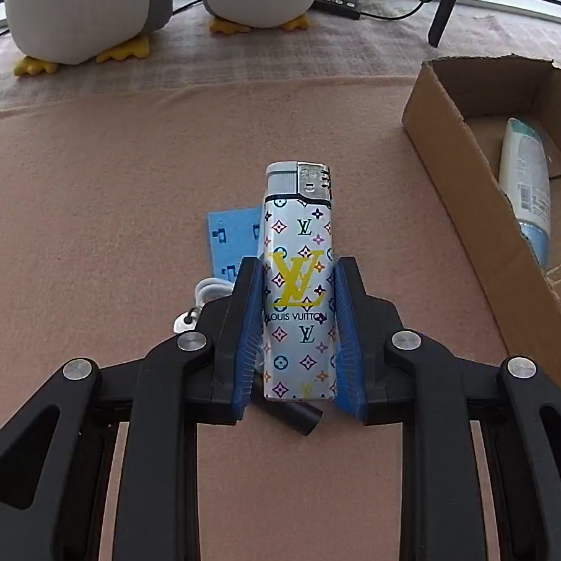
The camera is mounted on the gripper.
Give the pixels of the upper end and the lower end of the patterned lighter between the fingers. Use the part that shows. 295,161 and 300,400
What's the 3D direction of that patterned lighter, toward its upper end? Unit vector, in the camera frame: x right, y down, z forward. (-0.01, -0.98, 0.18)
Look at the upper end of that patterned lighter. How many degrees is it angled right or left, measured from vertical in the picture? left by 1°
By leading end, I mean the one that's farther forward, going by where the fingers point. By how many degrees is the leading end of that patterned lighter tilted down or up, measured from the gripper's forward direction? up by 48°
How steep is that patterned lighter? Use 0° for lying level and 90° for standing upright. 10°
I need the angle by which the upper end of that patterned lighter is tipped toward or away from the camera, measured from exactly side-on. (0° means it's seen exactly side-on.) away by 11°
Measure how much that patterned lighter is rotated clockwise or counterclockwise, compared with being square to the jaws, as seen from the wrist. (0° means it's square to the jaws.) counterclockwise by 2°
